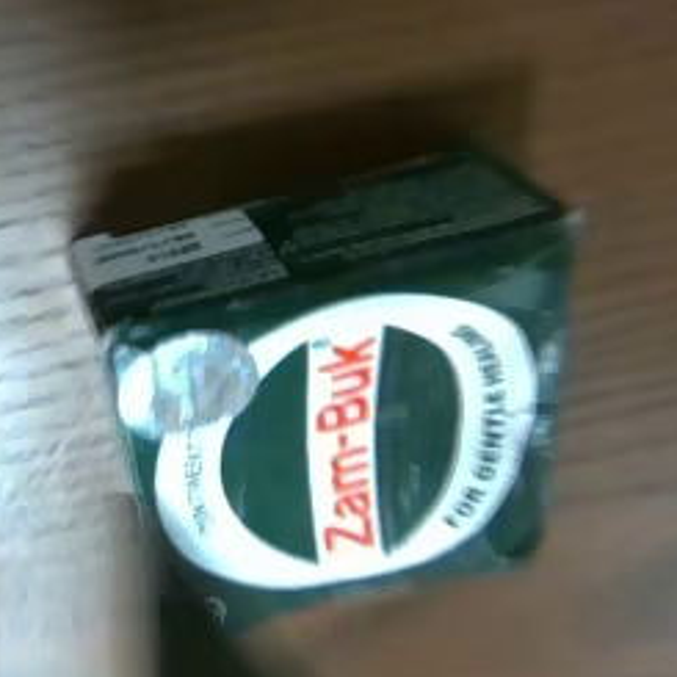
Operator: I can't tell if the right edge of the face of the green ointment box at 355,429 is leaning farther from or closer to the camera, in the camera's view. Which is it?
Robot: farther from the camera
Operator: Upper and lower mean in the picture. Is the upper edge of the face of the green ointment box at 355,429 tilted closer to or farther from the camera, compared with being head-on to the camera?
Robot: closer to the camera
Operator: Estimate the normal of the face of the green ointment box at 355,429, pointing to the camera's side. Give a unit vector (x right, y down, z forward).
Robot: (0.42, 0.56, -0.72)
